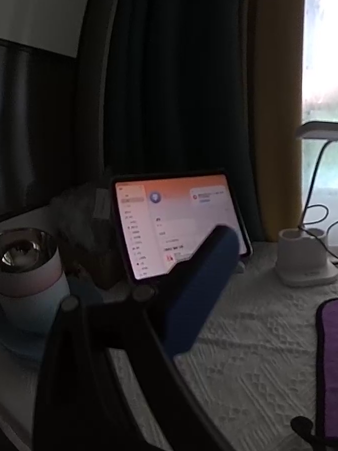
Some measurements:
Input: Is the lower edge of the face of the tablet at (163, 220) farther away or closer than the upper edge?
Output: closer
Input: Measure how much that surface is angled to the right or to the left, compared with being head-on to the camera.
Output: 16° right
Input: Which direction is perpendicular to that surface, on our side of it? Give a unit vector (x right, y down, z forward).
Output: x=0.28, y=-0.18, z=-0.94
